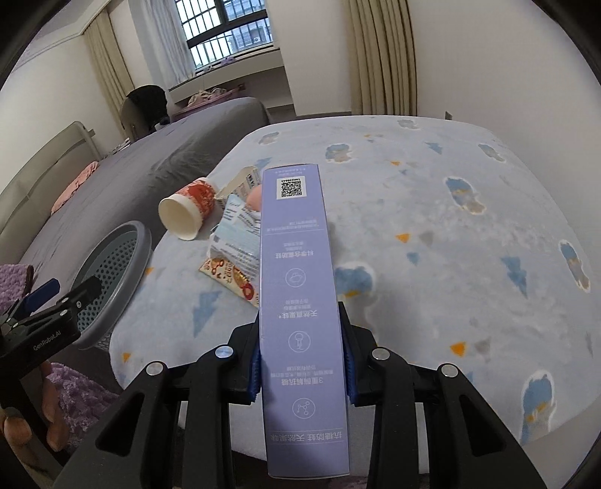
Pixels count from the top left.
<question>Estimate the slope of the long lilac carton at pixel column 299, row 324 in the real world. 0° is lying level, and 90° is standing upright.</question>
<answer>13 deg</answer>
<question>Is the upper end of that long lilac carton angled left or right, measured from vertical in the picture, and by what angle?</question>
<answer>4 deg left</answer>
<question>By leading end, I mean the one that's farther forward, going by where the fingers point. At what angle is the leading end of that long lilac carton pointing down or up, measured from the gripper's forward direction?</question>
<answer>49 deg up</answer>
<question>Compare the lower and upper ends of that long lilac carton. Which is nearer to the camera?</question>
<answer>the lower end</answer>
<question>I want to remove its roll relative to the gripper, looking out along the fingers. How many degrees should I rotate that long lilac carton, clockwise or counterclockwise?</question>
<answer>turn it 5 deg clockwise</answer>
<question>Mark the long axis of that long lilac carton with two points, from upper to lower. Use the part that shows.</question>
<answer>column 290, row 164 and column 311, row 479</answer>
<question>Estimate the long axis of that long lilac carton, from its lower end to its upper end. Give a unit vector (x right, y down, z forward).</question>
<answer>(-0.06, -0.87, 0.49)</answer>
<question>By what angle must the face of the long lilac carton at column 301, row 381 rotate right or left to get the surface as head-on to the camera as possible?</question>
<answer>turn it 3 deg right</answer>
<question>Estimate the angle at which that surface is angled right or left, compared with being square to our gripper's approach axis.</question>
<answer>4 deg left</answer>
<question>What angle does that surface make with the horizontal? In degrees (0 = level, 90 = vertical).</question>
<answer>13 deg</answer>
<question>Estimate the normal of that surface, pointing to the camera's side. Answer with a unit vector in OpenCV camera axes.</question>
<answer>(-0.05, -0.53, -0.85)</answer>
